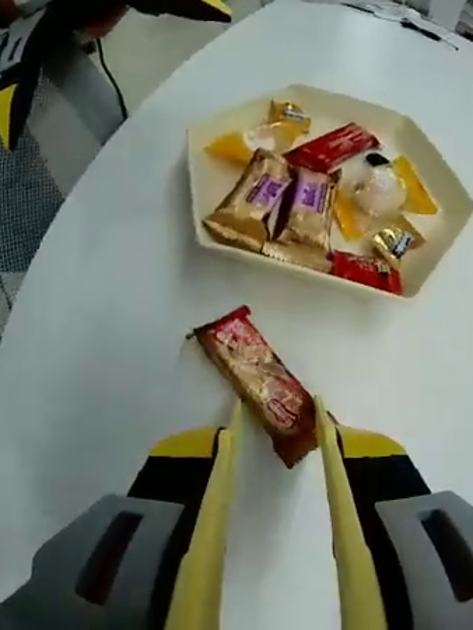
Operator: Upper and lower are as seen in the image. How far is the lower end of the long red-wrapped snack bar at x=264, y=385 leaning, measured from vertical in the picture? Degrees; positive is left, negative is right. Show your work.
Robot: Ends: lower x=313, y=453; upper x=217, y=315
Result: -35
